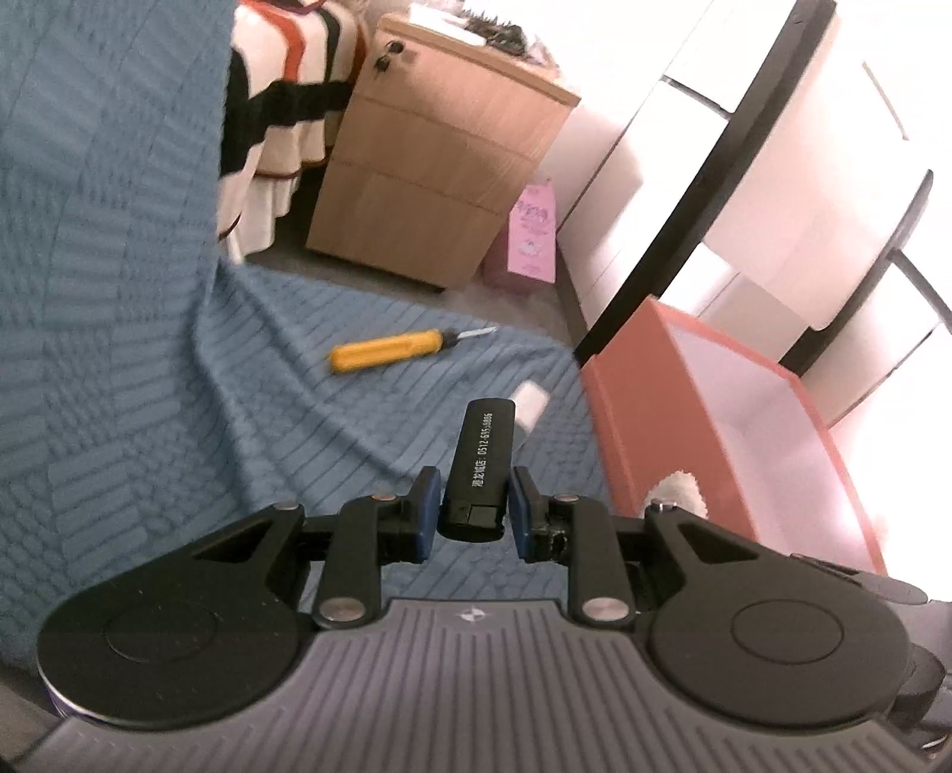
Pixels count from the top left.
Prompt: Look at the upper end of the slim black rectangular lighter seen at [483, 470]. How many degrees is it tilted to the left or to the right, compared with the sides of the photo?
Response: 11° to the right

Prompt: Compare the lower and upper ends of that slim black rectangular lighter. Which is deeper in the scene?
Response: The upper end

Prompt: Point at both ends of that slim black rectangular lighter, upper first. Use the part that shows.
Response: [498, 397] and [468, 543]

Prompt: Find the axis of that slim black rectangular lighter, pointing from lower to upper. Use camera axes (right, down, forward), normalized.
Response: (0.15, -0.55, 0.82)

